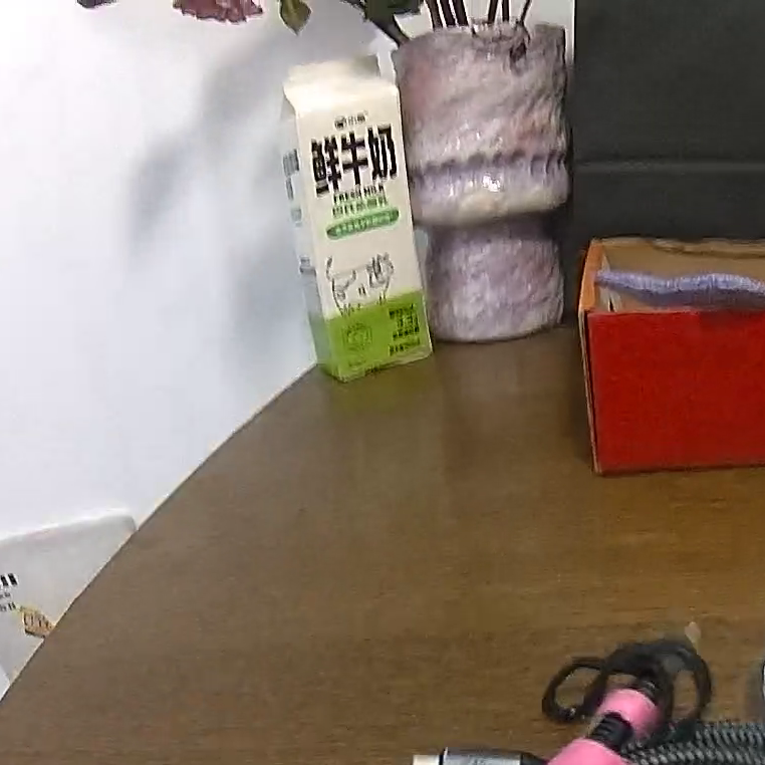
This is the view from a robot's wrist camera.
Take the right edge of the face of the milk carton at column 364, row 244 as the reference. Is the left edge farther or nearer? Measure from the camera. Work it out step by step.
Normal (right, down, forward): x=0.29, y=0.18, z=-0.94
Result: nearer
